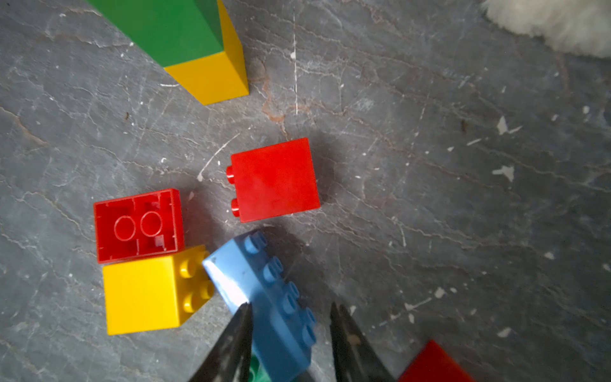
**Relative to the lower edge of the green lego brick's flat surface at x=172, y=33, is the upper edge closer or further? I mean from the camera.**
Closer.

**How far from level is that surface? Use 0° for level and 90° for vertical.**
87°.

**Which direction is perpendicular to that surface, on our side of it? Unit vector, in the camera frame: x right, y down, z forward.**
(0.18, 0.98, -0.01)

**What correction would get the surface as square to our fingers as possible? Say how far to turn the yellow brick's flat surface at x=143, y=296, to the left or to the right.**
Turn it 6° to the right.

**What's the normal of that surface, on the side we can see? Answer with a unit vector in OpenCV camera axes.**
(-0.04, -0.06, -1.00)

